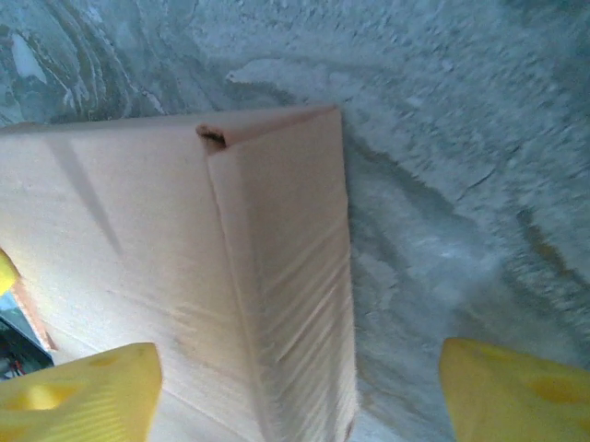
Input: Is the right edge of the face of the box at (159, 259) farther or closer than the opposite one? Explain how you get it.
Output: Normal (right, down, forward): [-0.53, 0.43, -0.73]
Result: closer
